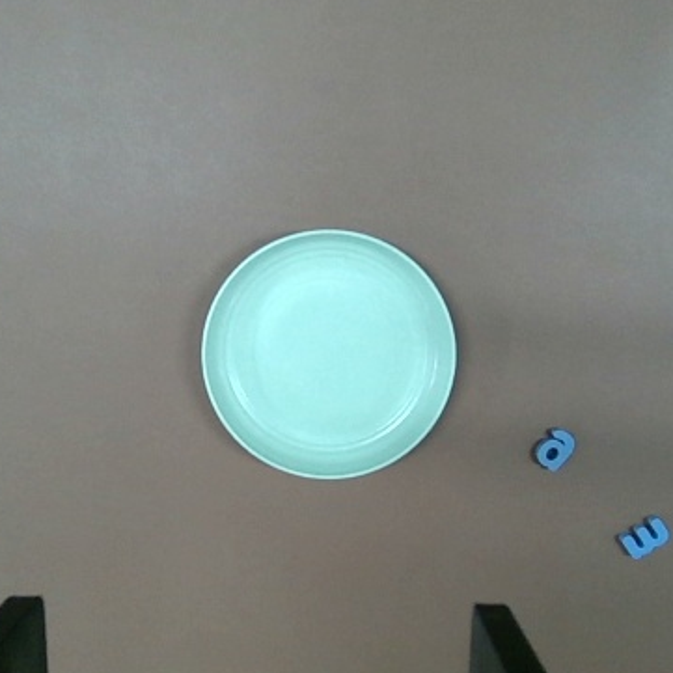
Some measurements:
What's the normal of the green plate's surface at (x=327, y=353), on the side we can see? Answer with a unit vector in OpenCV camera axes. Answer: x=0.02, y=0.14, z=-0.99
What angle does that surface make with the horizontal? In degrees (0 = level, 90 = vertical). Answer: 1°
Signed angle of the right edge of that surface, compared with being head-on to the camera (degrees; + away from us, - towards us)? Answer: 0
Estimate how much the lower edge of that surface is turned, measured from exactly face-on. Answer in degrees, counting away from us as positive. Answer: 10
